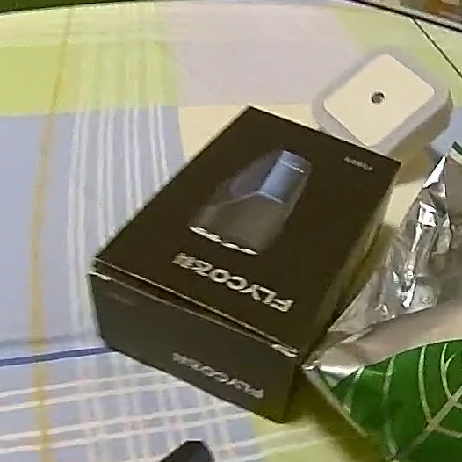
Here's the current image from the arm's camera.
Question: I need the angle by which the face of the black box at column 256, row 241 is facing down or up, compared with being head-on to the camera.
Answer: Up by 48 deg.

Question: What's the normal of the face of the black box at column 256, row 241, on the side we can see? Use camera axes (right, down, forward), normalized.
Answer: (0.11, -0.75, -0.66)

